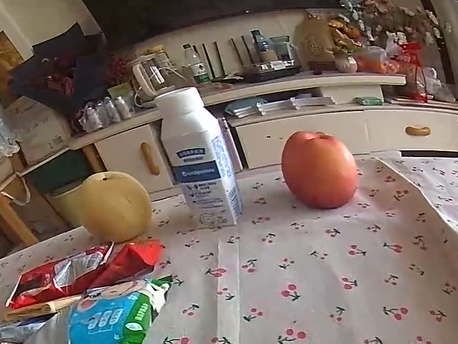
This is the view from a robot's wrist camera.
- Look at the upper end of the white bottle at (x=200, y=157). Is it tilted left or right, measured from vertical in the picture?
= left
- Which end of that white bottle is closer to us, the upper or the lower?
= the upper end
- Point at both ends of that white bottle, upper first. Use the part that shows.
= (x=176, y=90) and (x=219, y=227)
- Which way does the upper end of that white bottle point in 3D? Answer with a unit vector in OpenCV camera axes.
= (-0.20, -0.94, -0.26)
